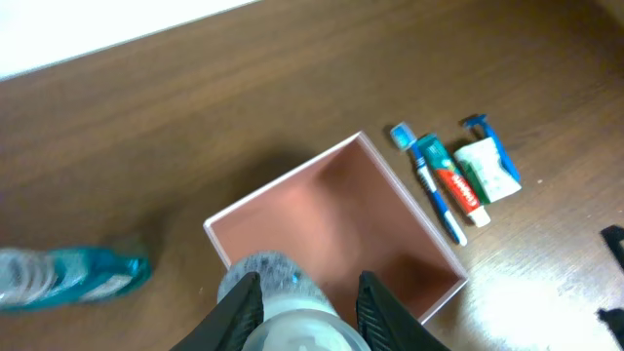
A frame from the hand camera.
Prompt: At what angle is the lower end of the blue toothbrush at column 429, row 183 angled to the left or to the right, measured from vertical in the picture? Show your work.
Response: Ends: lower column 462, row 246; upper column 398, row 124
Result: 28 deg right

